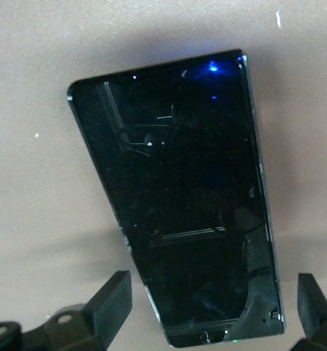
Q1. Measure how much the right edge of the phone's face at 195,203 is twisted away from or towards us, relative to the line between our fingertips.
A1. Away by 2°.

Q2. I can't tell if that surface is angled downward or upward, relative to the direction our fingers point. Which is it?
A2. Down.

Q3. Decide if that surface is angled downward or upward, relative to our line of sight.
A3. Down.

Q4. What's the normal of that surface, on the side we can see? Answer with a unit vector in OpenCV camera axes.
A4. x=-0.17, y=0.43, z=-0.89

